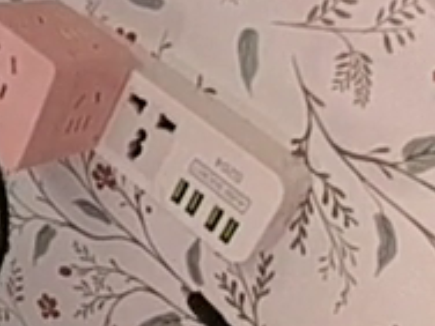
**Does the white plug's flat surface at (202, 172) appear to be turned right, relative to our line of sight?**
nope

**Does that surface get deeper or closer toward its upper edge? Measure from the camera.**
closer

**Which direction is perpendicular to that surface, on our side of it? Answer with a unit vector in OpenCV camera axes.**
x=-0.50, y=0.16, z=-0.85

